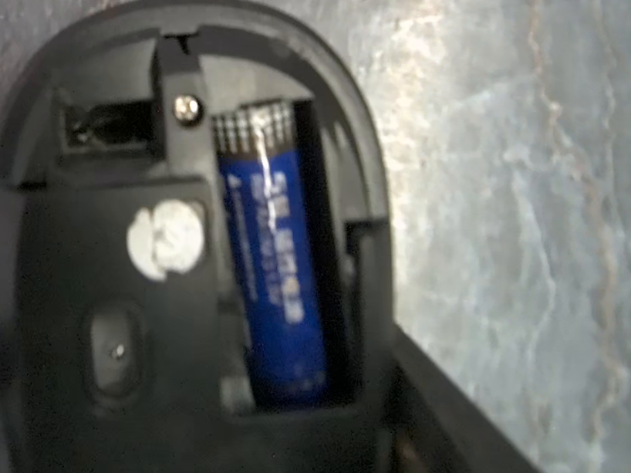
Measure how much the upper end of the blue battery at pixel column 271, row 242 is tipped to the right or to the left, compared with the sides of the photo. 6° left
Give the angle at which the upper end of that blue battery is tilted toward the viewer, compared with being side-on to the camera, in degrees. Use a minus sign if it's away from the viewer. 15
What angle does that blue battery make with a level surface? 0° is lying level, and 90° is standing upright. 0°
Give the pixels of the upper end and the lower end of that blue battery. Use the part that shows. column 256, row 104 and column 289, row 405
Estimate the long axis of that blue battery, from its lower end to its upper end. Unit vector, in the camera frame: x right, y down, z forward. (-0.08, -0.97, -0.24)
